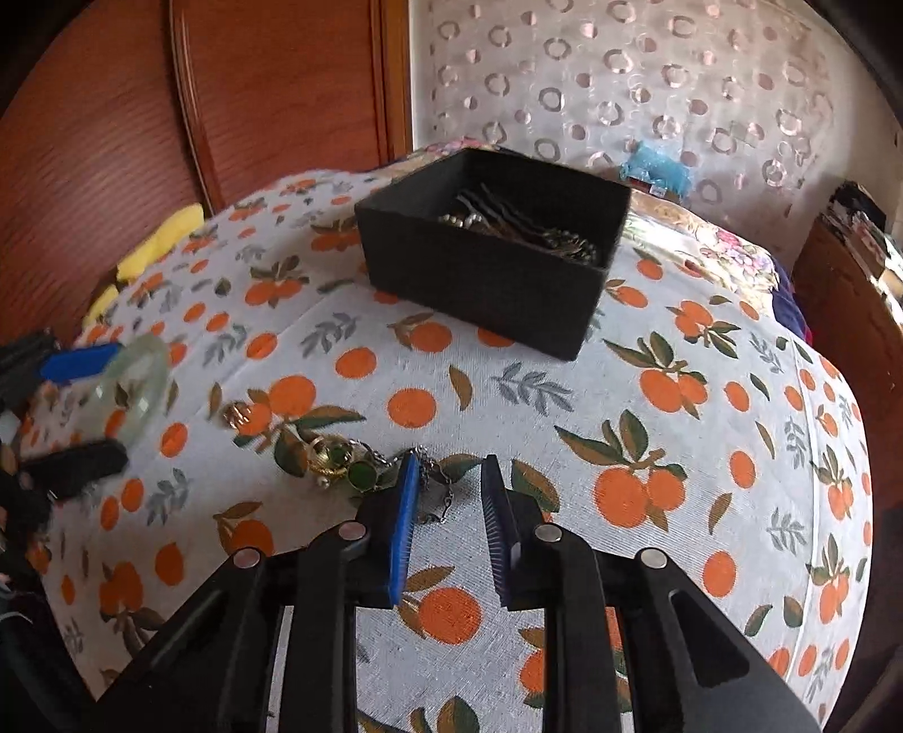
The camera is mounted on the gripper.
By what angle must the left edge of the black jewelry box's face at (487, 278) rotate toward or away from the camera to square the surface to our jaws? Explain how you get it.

Normal (right, down, forward): (-0.49, 0.69, -0.53)
Line between the fingertips: (1.00, 0.00, 0.01)
Result: Turn it toward the camera by 29 degrees

